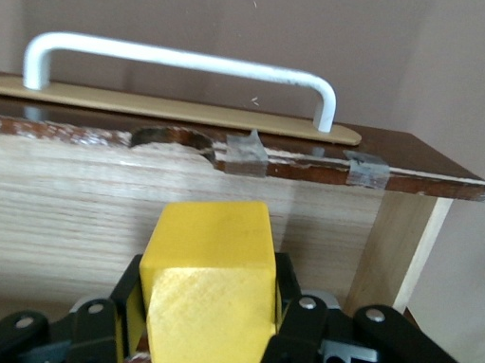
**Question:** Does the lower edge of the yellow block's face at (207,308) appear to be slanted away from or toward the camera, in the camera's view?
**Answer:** Away

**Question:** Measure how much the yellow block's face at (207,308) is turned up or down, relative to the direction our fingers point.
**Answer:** Down by 7°

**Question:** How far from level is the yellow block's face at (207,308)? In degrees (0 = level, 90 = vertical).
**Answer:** 10°

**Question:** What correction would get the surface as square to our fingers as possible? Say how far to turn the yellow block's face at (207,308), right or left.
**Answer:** Turn it right by 2°

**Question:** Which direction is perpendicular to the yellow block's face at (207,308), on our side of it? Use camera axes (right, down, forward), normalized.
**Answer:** [0.00, 0.35, -0.94]

